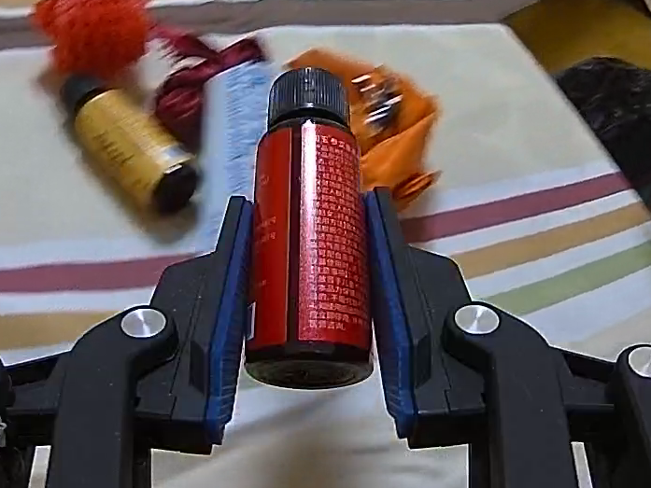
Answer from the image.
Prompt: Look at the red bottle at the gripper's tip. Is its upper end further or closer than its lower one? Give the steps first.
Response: Ends: upper (x=305, y=69); lower (x=316, y=389)
Axis, lower to upper (right, down, forward): [-0.05, -0.90, 0.44]
Result: Further

